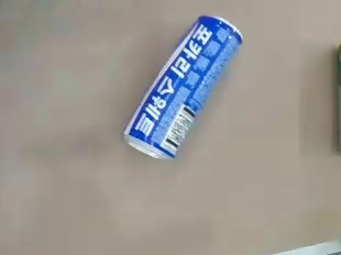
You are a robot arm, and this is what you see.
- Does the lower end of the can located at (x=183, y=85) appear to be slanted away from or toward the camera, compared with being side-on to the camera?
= Toward
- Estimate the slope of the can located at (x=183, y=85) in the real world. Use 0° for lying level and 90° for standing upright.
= 0°
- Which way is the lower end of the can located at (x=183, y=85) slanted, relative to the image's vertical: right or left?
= Left
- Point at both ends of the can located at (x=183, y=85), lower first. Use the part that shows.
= (x=146, y=153) and (x=226, y=20)
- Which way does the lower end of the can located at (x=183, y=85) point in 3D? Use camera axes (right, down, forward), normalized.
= (-0.46, 0.88, -0.08)
